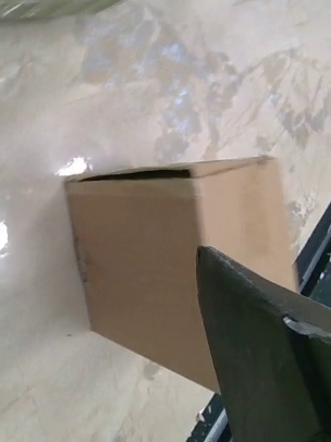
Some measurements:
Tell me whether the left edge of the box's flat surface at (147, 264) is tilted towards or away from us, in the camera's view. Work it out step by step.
Normal (right, down, forward): [-0.72, 0.26, -0.65]
Result: Away.
